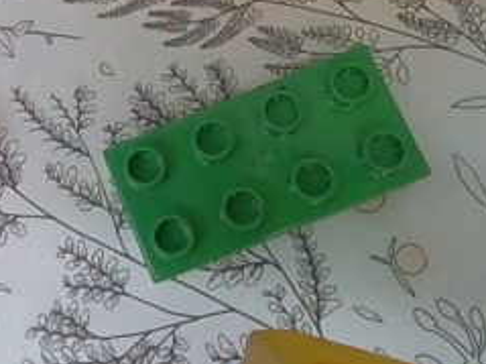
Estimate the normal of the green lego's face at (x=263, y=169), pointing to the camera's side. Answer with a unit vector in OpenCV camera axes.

(0.05, -0.11, -0.99)

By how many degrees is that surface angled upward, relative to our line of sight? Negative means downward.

7

